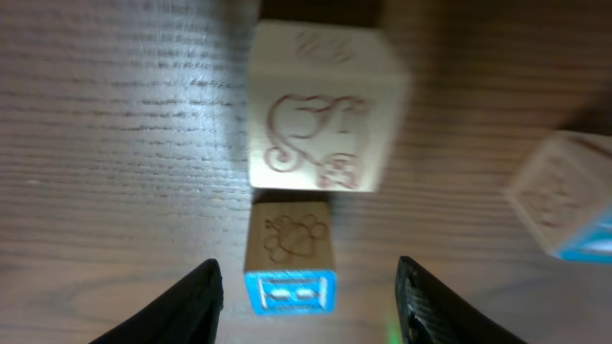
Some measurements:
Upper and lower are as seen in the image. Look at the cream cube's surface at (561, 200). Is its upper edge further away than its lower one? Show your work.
Normal (right, down, forward): x=-0.99, y=-0.14, z=-0.07
Result: yep
